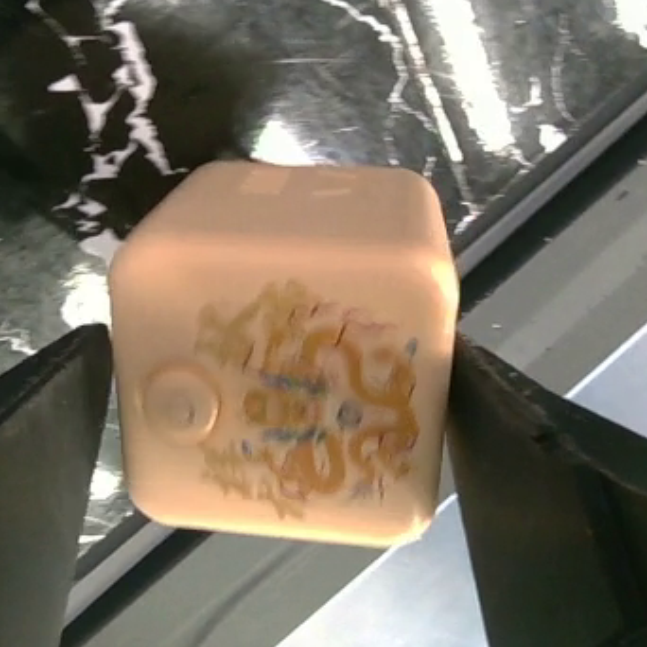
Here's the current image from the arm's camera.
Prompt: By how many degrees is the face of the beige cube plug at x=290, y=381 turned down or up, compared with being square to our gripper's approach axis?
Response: 32° up.

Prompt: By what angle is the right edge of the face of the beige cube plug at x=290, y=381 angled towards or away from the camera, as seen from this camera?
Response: 5° towards the camera.

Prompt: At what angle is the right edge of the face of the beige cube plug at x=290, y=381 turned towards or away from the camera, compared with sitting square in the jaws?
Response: 5° towards the camera.

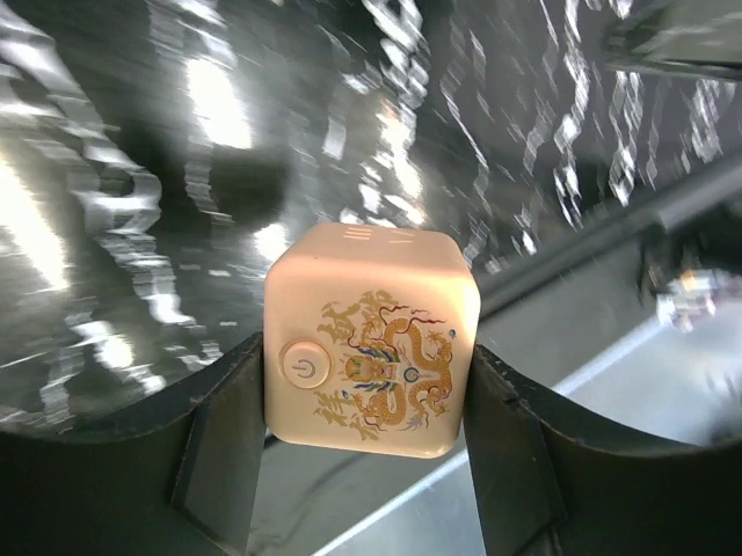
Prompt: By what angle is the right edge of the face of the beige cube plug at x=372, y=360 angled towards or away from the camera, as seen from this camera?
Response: 1° away from the camera.

